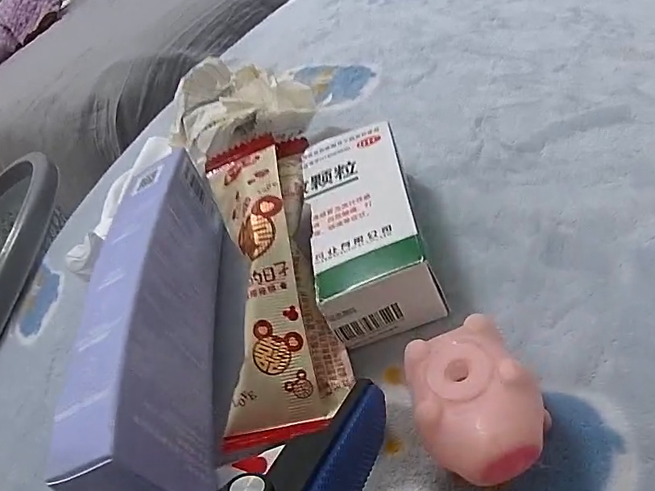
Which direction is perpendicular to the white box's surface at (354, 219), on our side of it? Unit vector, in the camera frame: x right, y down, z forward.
[-0.42, -0.61, -0.67]
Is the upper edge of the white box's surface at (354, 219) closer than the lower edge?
no
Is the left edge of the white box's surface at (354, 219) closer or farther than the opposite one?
farther
